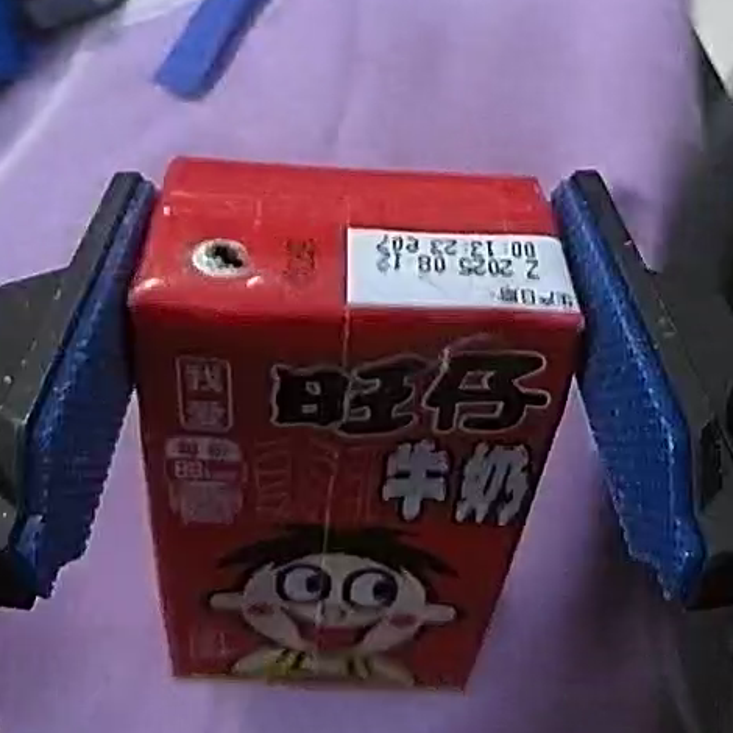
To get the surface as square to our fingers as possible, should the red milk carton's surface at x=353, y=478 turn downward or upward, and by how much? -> Turn it 3 degrees up
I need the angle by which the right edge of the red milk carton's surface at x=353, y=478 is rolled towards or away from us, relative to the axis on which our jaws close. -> 1 degree away
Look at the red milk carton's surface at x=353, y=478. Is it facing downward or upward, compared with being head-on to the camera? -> Down
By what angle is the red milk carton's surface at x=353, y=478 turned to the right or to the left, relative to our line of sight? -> 3 degrees right
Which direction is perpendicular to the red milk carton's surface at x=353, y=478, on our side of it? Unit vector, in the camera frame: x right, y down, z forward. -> x=0.05, y=0.66, z=-0.75
